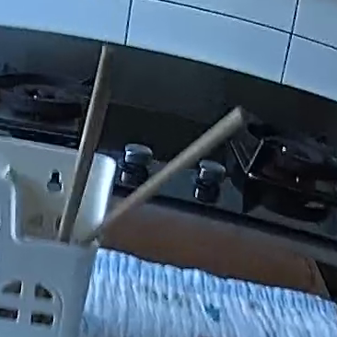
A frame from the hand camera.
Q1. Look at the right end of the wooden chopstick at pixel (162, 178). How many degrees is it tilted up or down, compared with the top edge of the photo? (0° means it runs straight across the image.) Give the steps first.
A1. Ends: right (244, 112); left (78, 244)
Result: Up by 38 degrees.

